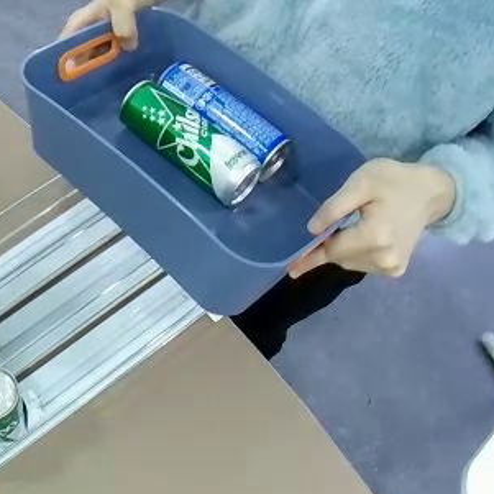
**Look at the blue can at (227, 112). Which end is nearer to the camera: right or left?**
right

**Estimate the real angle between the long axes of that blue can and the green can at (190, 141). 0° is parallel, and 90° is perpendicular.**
2 degrees

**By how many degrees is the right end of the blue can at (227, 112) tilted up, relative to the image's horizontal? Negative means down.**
-37

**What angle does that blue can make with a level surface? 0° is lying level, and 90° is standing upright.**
2 degrees

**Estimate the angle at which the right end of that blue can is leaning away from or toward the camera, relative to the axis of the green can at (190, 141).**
toward by 2 degrees

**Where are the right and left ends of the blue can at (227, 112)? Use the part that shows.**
(285, 159) and (167, 69)

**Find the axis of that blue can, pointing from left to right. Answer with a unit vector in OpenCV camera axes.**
x=0.72, y=0.66, z=-0.21

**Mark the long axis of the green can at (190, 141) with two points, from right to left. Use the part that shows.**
(250, 192) and (127, 93)

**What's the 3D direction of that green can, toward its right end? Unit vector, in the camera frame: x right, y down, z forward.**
x=0.72, y=0.67, z=-0.19

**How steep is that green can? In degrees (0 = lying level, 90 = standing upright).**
0 degrees

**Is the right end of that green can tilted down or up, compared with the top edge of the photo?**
down

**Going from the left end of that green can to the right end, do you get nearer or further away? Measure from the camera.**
nearer

